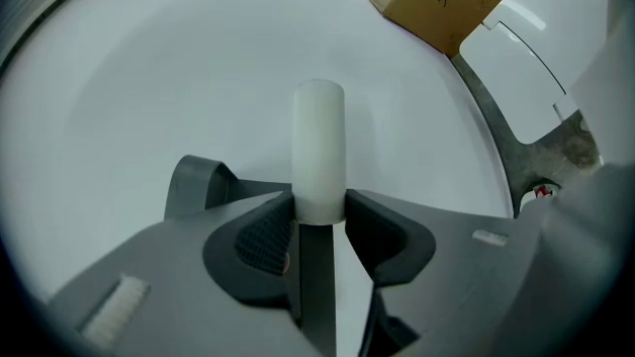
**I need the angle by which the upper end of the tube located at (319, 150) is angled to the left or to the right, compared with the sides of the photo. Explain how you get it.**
Ends: upper (319, 80); lower (320, 225)
Result: 0 deg

